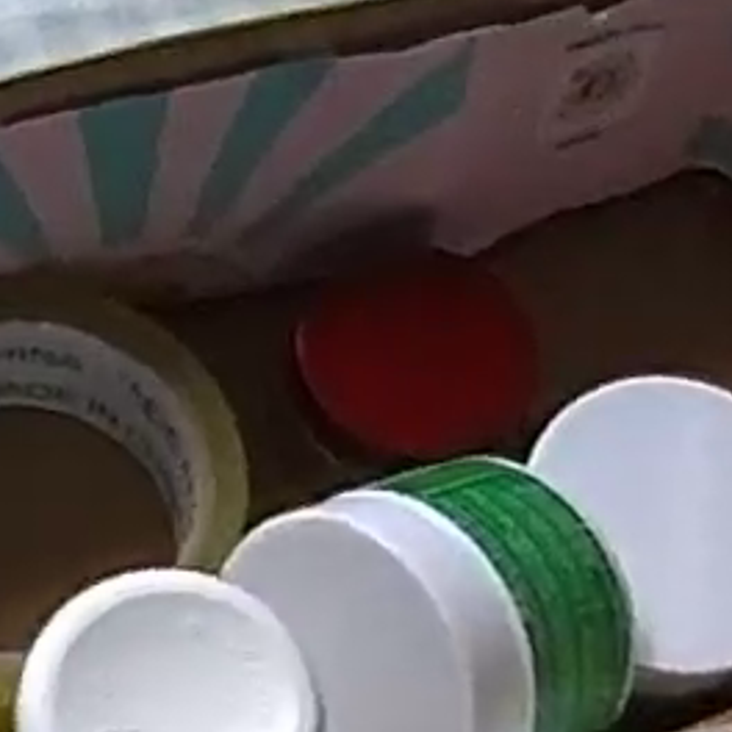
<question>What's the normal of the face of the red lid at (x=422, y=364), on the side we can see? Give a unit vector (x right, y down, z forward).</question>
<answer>[0.15, -0.45, -0.88]</answer>
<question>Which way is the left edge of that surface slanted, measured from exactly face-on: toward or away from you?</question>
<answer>toward</answer>
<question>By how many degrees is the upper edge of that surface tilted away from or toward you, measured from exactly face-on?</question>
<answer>27° away</answer>
